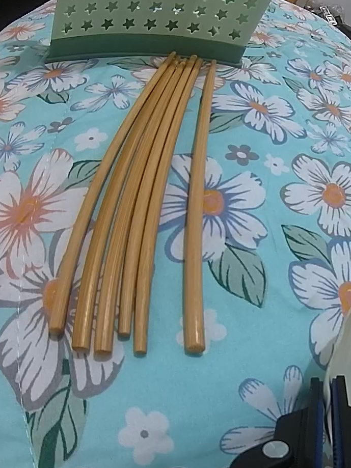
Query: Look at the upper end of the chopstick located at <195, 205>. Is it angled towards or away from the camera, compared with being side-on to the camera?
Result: away from the camera
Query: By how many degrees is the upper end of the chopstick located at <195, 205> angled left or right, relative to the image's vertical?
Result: 4° right
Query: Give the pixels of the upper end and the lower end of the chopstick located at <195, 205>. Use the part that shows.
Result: <214, 60> and <196, 353>
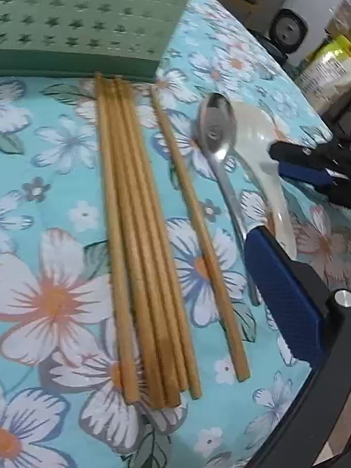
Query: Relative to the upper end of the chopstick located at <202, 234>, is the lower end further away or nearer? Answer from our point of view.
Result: nearer
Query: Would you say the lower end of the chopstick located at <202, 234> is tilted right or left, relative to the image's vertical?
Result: right
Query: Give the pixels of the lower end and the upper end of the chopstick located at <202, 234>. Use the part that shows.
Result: <243, 380> and <151, 88>
